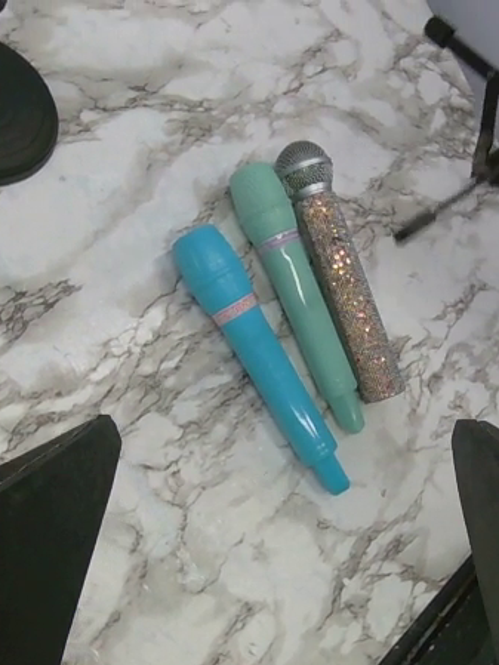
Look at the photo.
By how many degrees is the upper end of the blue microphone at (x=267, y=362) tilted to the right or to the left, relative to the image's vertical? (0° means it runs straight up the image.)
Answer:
30 degrees left
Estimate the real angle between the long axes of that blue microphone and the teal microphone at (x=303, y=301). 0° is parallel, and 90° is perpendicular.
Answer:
9 degrees
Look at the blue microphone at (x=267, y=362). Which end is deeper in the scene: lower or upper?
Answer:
lower
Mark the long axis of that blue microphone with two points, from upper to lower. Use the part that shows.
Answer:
(x=190, y=231) and (x=342, y=491)
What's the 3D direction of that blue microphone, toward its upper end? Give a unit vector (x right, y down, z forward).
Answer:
[-0.50, -0.86, -0.11]
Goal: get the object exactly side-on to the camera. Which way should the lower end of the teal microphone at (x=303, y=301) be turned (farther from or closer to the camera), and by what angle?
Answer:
turn it 1 degree closer to the camera
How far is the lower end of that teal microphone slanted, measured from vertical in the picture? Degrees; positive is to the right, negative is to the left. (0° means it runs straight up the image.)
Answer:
23
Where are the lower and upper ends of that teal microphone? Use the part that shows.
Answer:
(x=357, y=432) and (x=246, y=165)
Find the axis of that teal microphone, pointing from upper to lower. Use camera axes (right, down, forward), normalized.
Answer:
[0.39, 0.92, 0.02]
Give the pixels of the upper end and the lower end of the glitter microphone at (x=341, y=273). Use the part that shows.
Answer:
(x=293, y=143) and (x=386, y=398)
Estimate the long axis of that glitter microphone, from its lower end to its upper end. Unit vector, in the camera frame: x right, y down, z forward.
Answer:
[-0.35, -0.94, 0.03]
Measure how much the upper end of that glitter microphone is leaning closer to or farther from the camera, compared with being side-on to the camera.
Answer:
4 degrees farther
